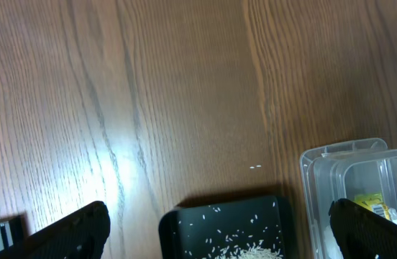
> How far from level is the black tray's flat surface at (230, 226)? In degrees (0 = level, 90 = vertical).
0°
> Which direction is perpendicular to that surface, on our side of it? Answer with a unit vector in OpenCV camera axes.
x=-0.04, y=-0.01, z=-1.00
